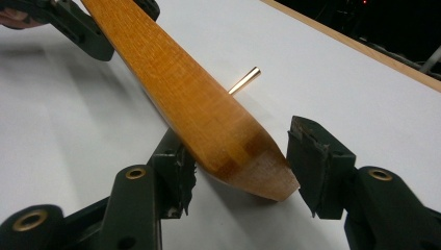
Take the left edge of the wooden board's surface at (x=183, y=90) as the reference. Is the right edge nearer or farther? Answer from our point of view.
Nearer
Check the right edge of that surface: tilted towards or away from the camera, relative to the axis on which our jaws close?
Towards
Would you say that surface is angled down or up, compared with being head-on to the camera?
Up
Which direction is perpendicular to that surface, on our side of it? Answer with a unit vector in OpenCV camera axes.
(-0.16, -0.40, -0.90)
